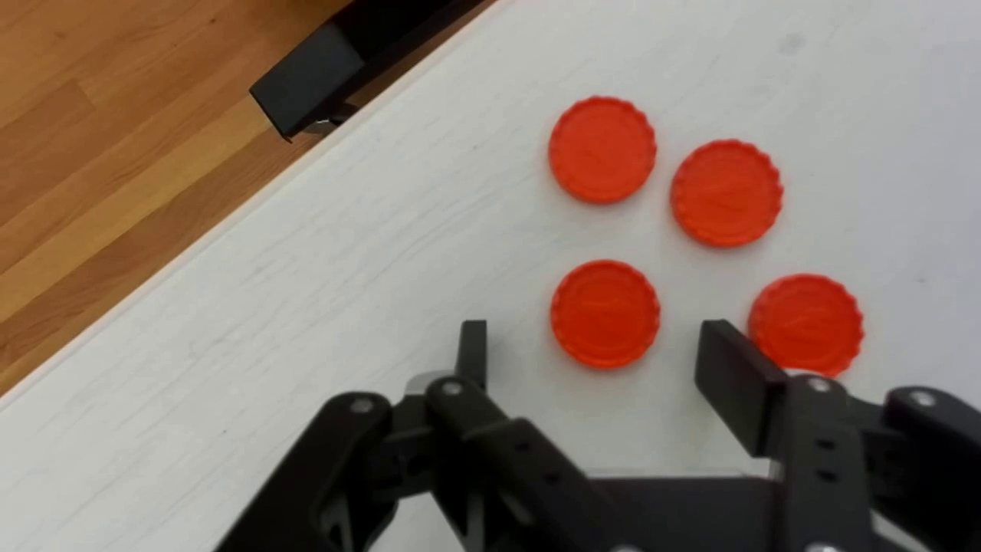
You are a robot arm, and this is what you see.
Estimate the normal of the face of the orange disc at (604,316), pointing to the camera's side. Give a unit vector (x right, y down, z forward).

(-0.03, -0.05, -1.00)

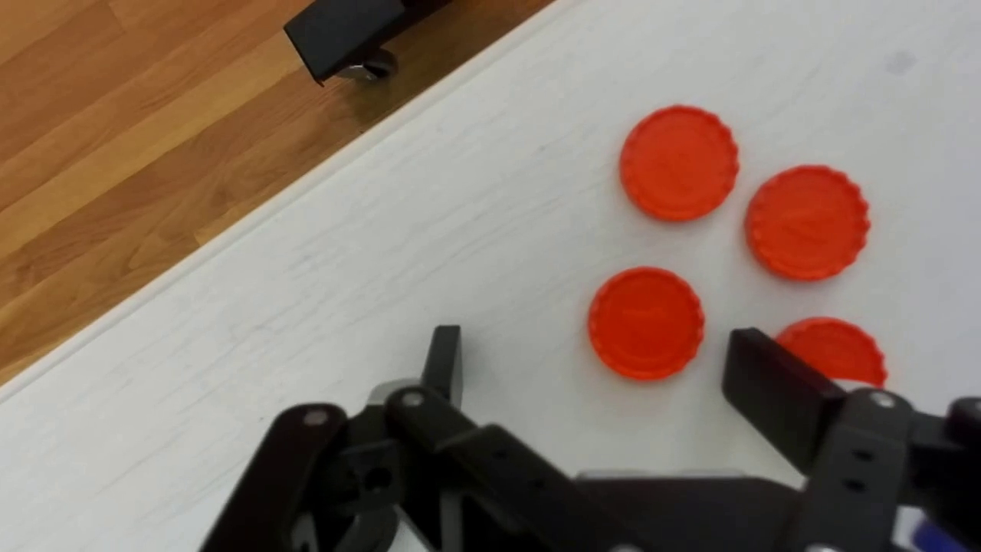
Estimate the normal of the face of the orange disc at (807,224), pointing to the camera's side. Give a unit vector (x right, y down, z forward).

(-0.06, 0.05, -1.00)

